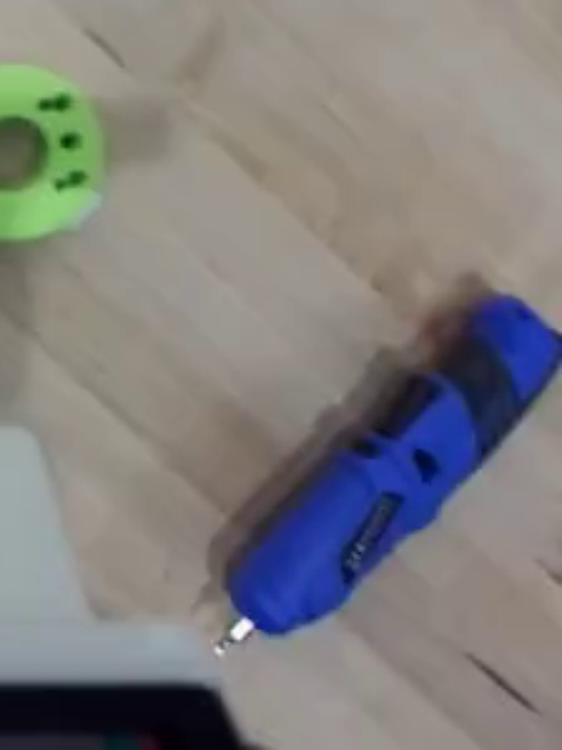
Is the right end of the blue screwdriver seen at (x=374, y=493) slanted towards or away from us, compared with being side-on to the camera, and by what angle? 6 degrees away from us.
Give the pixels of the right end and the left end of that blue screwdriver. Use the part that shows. (x=553, y=319) and (x=213, y=650)
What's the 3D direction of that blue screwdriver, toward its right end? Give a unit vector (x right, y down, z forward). x=0.65, y=-0.75, z=0.13
